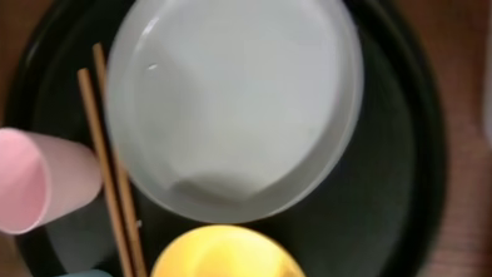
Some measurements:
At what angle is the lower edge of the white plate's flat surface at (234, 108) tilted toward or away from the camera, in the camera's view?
4° toward the camera
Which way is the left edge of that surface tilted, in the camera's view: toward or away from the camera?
away from the camera
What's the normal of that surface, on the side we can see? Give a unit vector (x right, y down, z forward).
[-0.26, -0.01, -0.96]
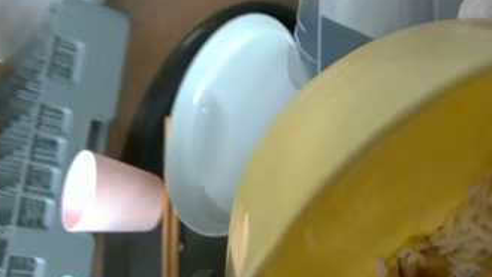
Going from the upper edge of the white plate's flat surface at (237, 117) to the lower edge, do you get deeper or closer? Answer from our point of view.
closer
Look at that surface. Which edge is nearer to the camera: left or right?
the right edge
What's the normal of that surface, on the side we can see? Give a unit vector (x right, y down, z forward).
[-0.77, -0.20, -0.61]
